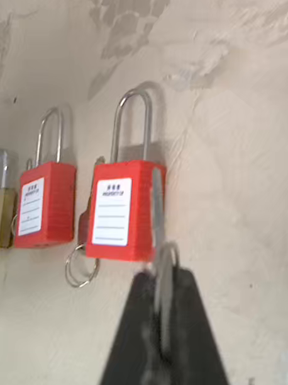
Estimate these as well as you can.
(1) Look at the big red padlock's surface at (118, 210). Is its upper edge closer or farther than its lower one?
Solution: Farther
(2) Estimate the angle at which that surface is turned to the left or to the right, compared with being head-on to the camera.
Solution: 48 degrees left
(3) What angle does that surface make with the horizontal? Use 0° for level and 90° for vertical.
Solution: 1 degree
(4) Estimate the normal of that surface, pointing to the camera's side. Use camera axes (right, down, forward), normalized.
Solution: (-0.70, -0.11, -0.70)
